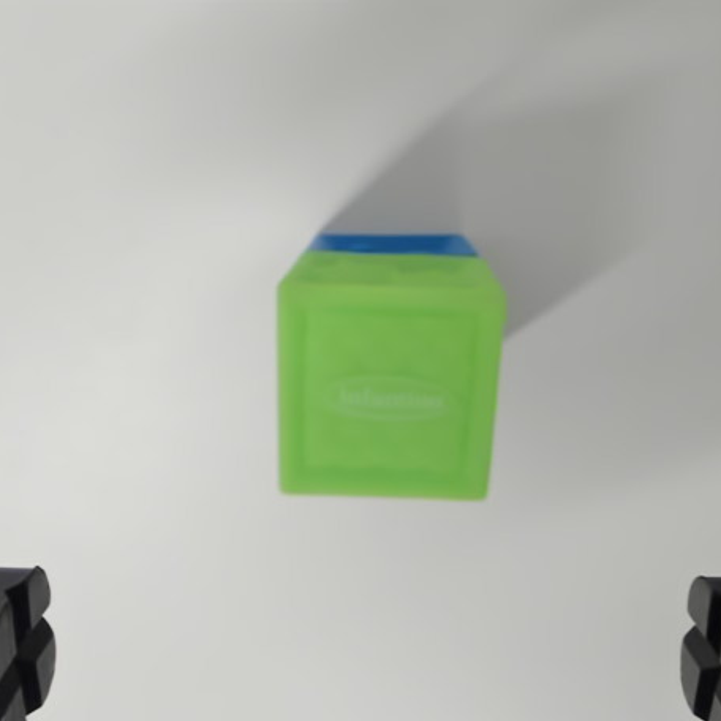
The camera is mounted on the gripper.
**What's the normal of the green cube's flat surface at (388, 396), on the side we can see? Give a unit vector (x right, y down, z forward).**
[-0.05, 0.26, -0.97]

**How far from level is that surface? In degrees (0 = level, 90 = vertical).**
1 degree.

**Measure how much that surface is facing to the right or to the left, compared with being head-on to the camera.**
1 degree left.

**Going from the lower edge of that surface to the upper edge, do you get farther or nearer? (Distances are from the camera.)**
Nearer.

